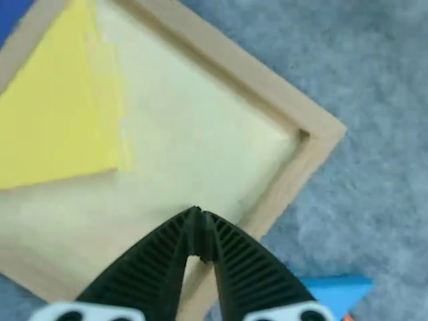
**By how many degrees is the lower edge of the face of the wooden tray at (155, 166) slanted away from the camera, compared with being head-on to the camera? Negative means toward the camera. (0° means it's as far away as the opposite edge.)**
7

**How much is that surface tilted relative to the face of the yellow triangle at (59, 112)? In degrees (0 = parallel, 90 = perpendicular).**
4 deg

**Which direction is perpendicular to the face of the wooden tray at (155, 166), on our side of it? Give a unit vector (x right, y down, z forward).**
(-0.01, 0.10, -1.00)

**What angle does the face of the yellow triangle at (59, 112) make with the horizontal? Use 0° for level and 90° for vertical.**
2 deg

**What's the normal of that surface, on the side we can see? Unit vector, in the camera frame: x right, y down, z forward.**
(0.06, 0.09, -0.99)

